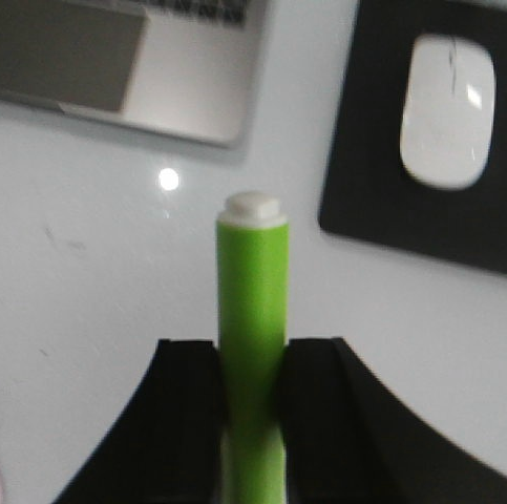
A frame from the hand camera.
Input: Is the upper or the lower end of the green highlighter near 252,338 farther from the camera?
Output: The lower end
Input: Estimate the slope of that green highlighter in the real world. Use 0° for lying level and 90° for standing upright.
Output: 38°
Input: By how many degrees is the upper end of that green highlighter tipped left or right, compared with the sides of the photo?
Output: 0°
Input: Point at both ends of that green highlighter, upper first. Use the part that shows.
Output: 252,192 and 252,503
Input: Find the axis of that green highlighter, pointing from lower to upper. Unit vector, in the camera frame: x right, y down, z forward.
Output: (0.00, -0.94, -0.34)
